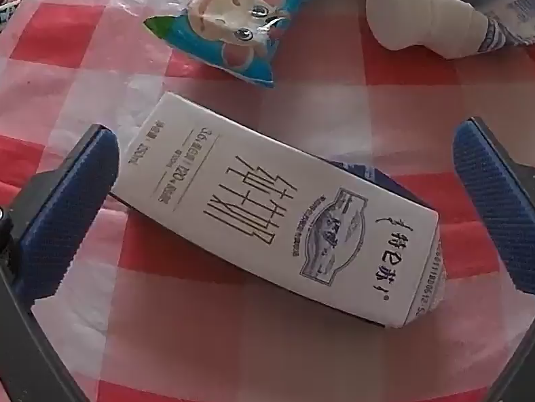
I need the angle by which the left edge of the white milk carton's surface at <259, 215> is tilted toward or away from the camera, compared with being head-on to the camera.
away from the camera by 2 degrees
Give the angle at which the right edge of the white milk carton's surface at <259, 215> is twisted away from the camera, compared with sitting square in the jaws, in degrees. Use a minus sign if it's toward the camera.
0
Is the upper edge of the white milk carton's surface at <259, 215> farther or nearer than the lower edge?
farther
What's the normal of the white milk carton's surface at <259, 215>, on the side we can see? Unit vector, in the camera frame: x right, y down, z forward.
(-0.02, -0.21, -0.98)
